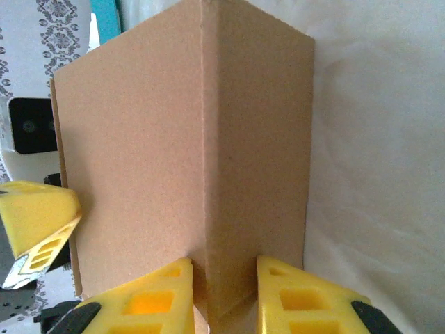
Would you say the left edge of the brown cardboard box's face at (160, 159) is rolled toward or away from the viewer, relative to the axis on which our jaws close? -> Away
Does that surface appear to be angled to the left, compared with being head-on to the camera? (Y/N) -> Y
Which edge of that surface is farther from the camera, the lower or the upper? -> Lower
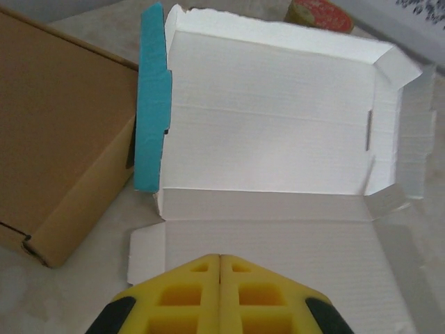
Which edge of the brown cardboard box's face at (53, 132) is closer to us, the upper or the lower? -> Lower
